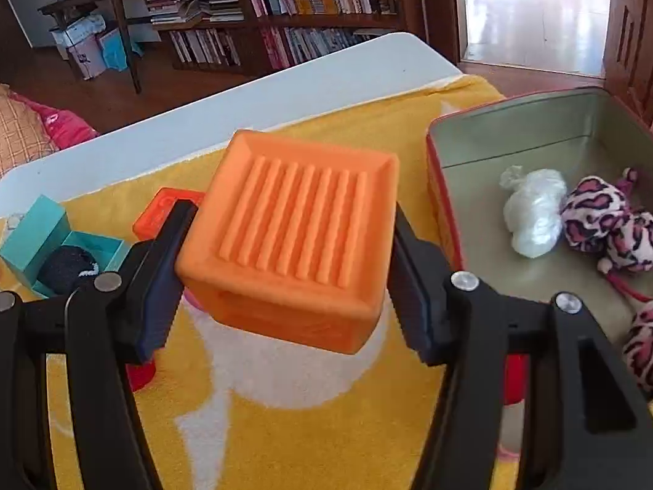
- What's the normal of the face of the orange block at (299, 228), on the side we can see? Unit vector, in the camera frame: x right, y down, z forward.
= (0.00, -0.46, -0.89)
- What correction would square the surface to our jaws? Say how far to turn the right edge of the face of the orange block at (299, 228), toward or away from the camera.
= turn it away from the camera by 5°
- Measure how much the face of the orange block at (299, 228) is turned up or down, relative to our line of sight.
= up by 30°
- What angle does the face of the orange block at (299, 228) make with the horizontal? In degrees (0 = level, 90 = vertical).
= 15°
